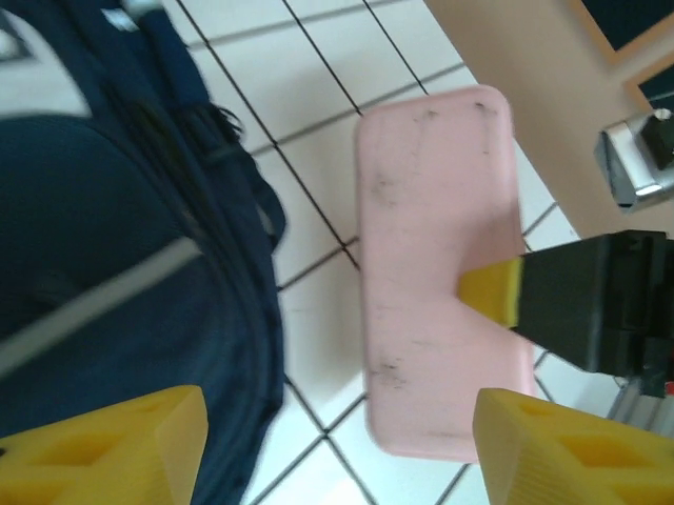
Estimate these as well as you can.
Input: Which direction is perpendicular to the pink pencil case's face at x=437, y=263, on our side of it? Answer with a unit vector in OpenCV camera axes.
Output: (-0.32, -0.13, -0.94)
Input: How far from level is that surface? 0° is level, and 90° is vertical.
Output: 47°
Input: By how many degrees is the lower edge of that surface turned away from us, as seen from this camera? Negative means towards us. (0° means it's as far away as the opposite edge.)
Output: -6
